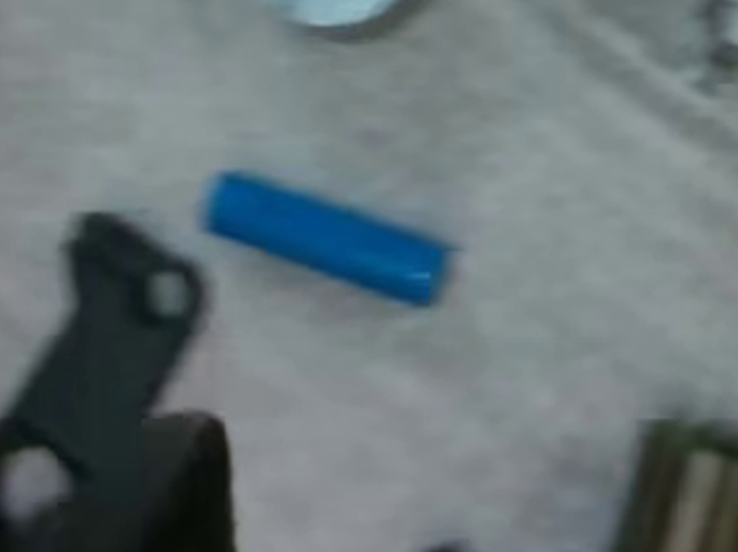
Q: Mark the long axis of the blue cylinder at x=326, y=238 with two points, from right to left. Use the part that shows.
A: x=442, y=283 and x=210, y=193
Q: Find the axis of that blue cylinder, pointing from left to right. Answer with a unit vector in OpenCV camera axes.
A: (0.91, 0.36, -0.21)
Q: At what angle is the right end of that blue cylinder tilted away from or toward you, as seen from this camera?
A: Toward me by 14°.
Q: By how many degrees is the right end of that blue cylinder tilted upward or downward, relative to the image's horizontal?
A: Downward by 21°.
